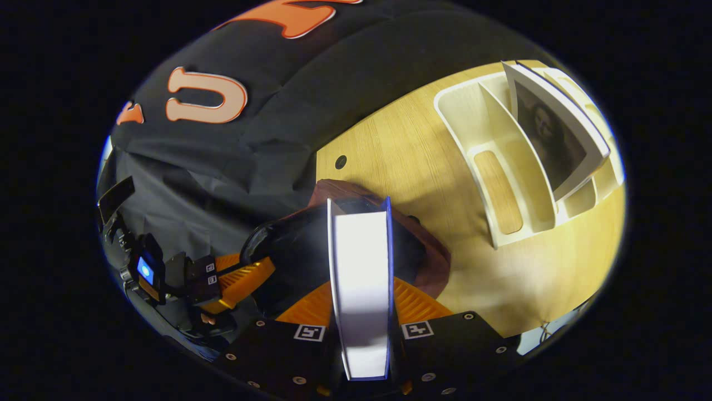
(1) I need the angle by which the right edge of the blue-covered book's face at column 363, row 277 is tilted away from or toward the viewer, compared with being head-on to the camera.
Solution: 3° toward
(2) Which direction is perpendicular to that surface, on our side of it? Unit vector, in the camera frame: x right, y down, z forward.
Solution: (-0.09, -0.23, -0.97)
